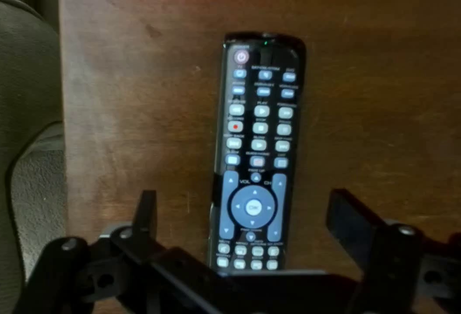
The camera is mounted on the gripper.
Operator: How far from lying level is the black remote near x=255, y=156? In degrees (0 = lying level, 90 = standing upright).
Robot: 2 deg
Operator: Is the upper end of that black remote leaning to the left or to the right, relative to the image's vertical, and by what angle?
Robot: 3 deg right
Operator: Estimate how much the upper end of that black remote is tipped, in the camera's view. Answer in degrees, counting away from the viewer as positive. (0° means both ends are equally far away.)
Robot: -5
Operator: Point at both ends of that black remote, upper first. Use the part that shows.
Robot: x=261, y=32 and x=248, y=278
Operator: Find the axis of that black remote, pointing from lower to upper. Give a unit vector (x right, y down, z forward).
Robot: [0.05, -1.00, -0.09]
